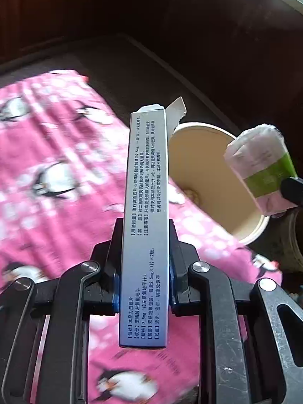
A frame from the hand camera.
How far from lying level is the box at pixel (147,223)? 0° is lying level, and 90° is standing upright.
2°
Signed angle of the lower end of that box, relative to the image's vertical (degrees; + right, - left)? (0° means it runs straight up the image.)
-1
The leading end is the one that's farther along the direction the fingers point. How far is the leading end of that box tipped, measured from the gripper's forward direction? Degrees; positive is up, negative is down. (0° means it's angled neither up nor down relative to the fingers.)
47
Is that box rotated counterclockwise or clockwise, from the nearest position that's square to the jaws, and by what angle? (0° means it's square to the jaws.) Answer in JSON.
{"direction": "clockwise", "degrees": 2}
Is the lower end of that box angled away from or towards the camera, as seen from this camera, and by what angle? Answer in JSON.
{"direction": "towards", "degrees": 21}
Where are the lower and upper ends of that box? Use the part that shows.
(144,348) and (149,96)
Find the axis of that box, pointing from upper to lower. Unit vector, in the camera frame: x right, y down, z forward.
(-0.01, 0.94, -0.35)
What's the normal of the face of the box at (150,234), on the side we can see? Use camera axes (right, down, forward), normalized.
(-0.07, -0.34, -0.94)
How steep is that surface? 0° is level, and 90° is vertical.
18°
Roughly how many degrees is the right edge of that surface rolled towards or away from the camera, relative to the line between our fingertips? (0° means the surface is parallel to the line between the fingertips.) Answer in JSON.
{"direction": "towards", "degrees": 7}
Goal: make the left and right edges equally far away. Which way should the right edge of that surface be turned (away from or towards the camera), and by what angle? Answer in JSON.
{"turn": "away", "degrees": 5}
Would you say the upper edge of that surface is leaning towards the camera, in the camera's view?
no
